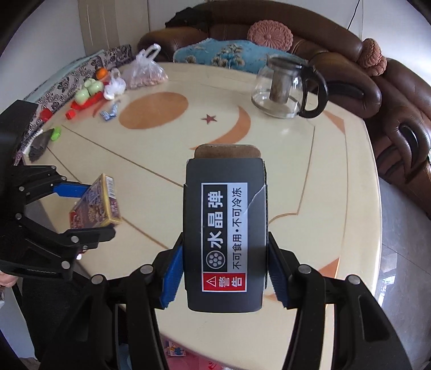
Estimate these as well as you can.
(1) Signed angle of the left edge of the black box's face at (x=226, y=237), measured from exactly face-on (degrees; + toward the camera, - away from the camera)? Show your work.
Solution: Normal (right, down, forward): [-0.08, -0.18, -0.98]
Result: -1
